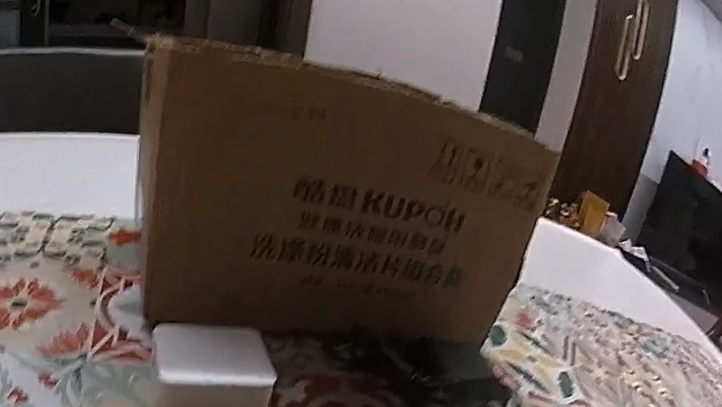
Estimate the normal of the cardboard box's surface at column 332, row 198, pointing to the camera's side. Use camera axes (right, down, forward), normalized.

[0.36, 0.36, -0.86]

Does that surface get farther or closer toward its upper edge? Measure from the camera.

Closer

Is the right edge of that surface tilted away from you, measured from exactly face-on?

Yes

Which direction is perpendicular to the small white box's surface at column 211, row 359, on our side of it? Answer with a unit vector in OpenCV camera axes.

[0.28, -0.92, -0.27]

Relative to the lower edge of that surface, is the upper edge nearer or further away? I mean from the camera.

Further away

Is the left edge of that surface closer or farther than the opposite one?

Closer

